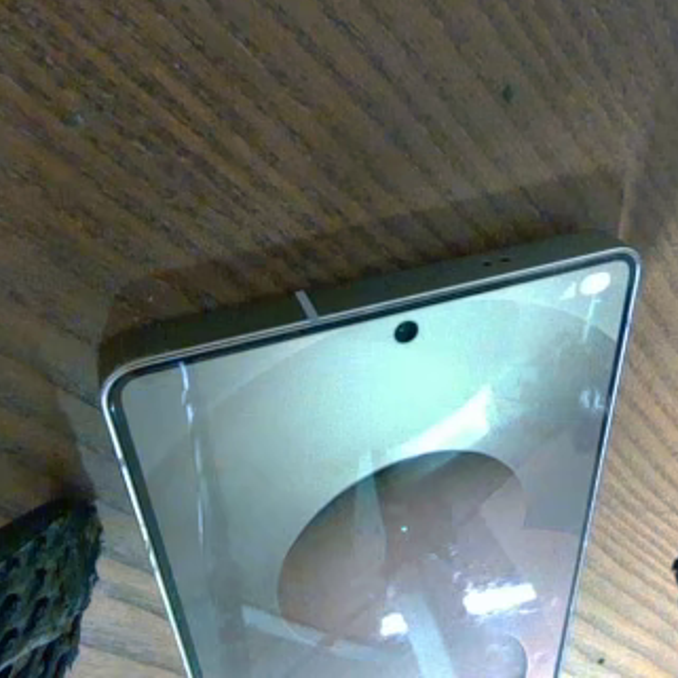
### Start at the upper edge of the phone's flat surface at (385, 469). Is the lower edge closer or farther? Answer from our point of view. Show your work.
Normal (right, down, forward): [0.32, 0.54, -0.78]
Result: Farther

